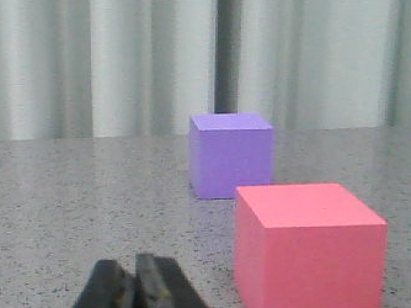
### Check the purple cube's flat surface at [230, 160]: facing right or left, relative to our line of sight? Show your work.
Normal (right, down, forward): (0.17, 0.28, -0.94)
Result: right

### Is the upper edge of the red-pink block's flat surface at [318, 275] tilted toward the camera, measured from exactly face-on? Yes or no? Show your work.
Normal (right, down, forward): (0.15, 0.29, -0.95)
Result: yes

